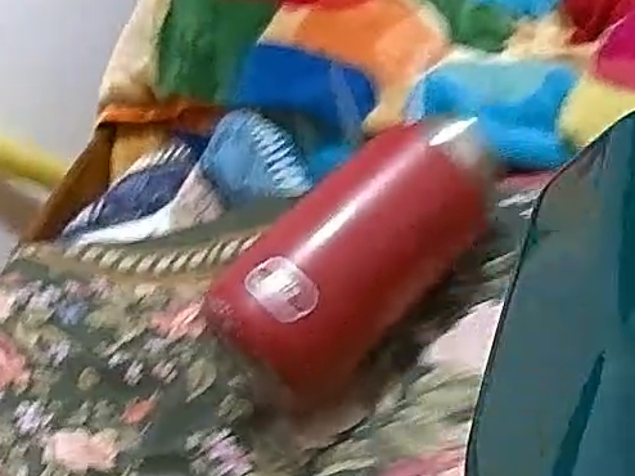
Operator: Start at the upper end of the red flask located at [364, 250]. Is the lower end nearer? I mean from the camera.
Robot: Yes.
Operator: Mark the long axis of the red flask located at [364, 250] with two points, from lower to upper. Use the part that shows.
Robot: [250, 370] and [486, 134]
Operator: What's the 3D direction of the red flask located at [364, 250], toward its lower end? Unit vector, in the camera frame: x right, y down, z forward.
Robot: [-0.69, 0.63, -0.36]
